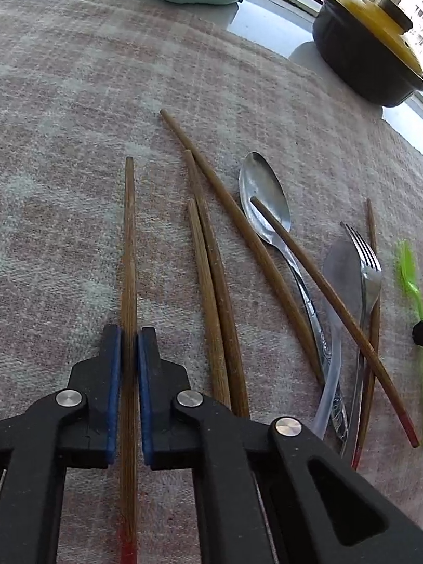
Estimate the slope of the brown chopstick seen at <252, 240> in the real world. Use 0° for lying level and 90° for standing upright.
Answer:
0°
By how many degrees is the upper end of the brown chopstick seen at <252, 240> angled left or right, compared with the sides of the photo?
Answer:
left by 31°
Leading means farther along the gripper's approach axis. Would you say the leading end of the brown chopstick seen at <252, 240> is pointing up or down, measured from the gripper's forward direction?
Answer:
up
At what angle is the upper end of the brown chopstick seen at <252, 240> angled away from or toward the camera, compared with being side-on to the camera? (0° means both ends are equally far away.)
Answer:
away from the camera by 4°
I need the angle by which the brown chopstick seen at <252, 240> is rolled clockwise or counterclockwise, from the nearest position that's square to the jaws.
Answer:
counterclockwise by 32°
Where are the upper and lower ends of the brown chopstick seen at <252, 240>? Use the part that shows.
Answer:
<161, 109> and <325, 381>
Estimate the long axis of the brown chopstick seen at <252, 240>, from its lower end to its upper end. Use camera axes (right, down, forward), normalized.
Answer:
(-0.50, -0.86, 0.01)
